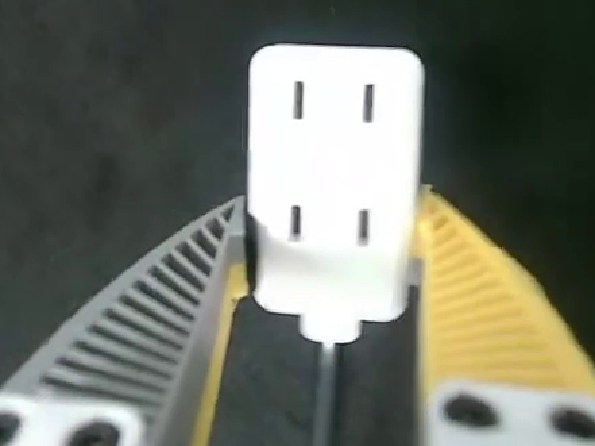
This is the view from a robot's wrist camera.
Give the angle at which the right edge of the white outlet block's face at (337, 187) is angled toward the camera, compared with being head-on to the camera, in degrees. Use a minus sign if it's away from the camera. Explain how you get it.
Normal (right, down, forward): [-0.13, 0.30, -0.95]
Result: 4
